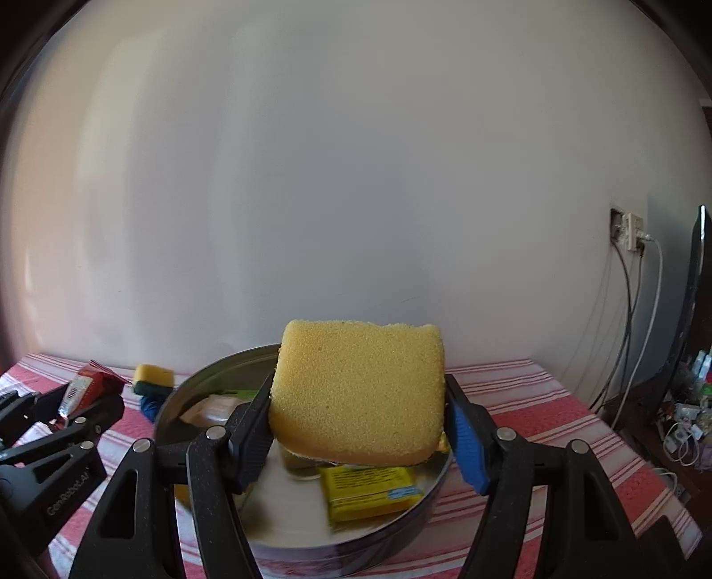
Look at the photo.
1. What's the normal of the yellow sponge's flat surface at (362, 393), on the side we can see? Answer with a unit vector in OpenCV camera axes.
(-0.05, -0.56, -0.82)
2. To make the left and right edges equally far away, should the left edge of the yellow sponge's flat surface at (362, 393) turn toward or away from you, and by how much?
turn it toward me by 1°
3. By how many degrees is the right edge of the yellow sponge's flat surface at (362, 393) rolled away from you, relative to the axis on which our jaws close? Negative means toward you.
-3
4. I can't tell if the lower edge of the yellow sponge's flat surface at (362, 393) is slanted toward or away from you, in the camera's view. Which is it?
toward me
